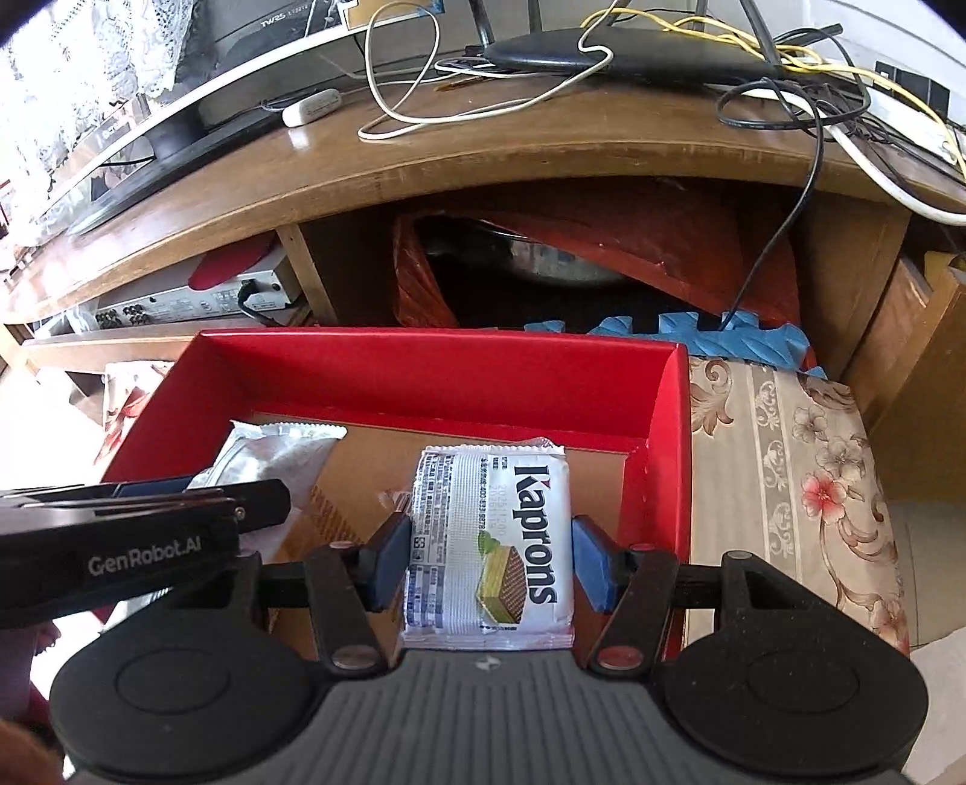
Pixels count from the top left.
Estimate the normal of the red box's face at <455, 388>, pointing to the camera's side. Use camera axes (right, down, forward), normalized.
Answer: [-0.25, 0.70, -0.67]
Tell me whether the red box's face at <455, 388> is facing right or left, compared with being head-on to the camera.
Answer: Left.
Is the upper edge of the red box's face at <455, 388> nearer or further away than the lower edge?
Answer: Nearer.
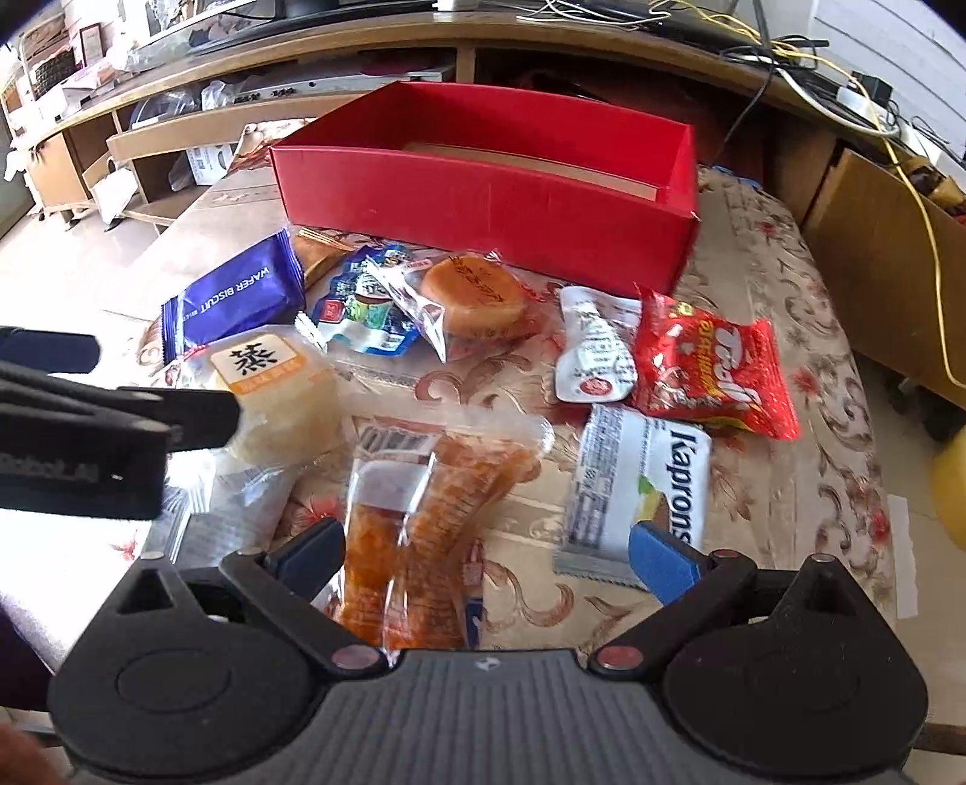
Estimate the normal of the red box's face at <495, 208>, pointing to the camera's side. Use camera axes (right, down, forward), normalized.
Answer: [-0.35, 0.75, -0.56]
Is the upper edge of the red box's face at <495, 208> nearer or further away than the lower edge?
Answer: Nearer.
